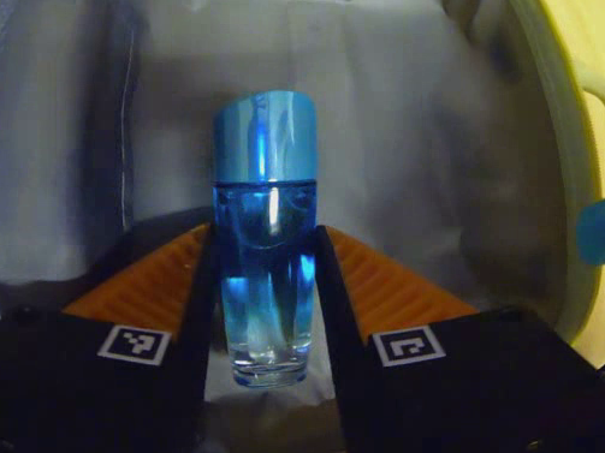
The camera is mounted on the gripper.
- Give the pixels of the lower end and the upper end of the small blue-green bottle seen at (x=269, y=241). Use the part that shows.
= (x=273, y=387) and (x=264, y=90)
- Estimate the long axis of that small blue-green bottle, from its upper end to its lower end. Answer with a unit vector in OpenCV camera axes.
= [0.02, 0.96, 0.30]
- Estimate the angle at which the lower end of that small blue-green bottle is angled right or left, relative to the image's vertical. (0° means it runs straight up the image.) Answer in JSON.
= {"direction": "right", "degrees": 2}
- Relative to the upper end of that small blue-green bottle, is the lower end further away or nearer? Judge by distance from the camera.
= Further away.
